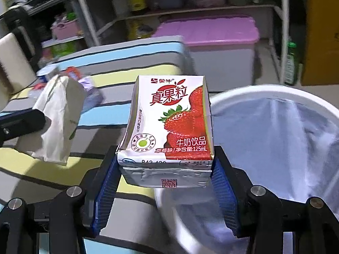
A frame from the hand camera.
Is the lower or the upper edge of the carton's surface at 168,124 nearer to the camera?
lower
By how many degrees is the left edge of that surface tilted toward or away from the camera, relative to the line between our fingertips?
away by 3 degrees
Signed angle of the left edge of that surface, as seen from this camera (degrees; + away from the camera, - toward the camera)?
3
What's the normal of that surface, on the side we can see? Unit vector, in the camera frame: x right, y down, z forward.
[-0.03, -0.53, -0.85]
